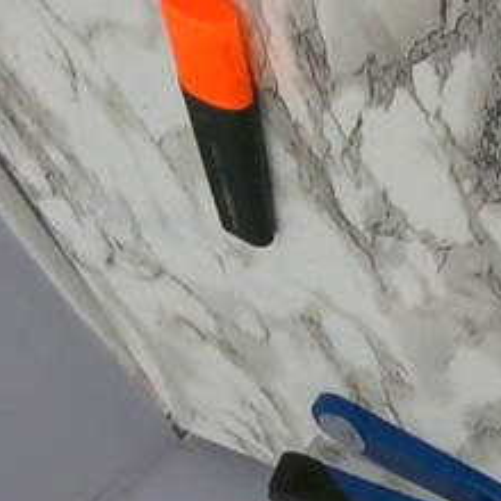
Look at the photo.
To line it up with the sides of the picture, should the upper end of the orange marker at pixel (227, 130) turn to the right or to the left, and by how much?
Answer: Turn it 12 deg to the right.
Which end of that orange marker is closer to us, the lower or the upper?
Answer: The upper end.
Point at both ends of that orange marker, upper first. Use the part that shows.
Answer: (199, 1) and (252, 246)
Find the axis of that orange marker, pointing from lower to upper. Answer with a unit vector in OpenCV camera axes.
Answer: [-0.10, -0.66, -0.75]
